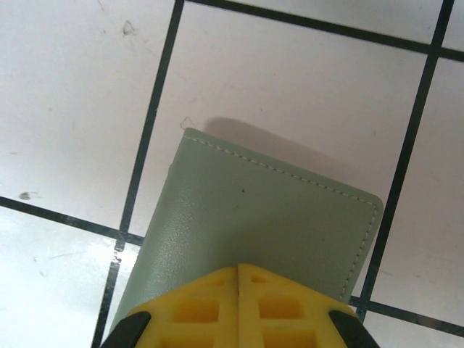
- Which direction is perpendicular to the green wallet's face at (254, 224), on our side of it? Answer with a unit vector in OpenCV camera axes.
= x=-0.06, y=0.02, z=-1.00
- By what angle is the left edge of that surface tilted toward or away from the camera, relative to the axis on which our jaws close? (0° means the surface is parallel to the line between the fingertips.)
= away by 3 degrees
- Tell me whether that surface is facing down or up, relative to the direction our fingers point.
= up
